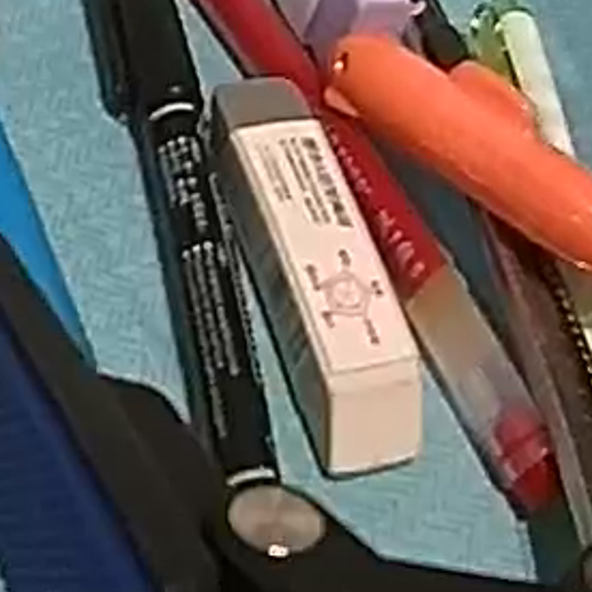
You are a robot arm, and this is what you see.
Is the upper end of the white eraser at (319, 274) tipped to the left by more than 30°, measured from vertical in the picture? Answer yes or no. no
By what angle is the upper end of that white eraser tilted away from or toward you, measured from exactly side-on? 28° away
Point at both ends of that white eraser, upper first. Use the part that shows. (246, 78) and (382, 473)
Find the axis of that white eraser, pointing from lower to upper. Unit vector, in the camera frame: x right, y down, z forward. x=-0.31, y=-0.83, z=0.45
